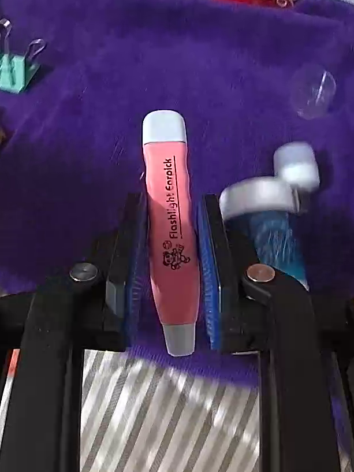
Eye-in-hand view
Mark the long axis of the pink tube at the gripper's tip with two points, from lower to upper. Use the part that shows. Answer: [179, 356] and [163, 110]
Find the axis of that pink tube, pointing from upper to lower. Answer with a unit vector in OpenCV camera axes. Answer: x=0.07, y=0.99, z=-0.10
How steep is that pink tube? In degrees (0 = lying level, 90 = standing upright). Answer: 9 degrees
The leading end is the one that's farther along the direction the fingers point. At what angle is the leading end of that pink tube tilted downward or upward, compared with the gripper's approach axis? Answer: up by 50 degrees
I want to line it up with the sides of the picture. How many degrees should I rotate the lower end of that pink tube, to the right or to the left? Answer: turn it left by 4 degrees
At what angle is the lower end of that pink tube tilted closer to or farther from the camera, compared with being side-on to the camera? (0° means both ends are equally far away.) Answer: closer by 7 degrees
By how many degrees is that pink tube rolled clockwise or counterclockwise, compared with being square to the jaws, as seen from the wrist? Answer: CCW by 5 degrees
